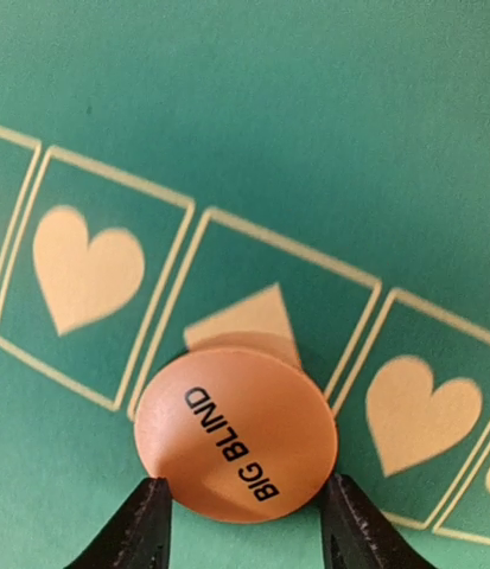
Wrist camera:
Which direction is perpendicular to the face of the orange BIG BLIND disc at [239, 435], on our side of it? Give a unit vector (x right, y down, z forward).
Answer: [-0.10, 0.04, -0.99]
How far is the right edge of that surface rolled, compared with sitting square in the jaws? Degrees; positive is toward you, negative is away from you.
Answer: 6
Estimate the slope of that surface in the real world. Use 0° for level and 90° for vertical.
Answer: 4°
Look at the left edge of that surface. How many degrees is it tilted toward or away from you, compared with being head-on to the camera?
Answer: 7° away
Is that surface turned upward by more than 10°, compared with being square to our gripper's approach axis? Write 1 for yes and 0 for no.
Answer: 1
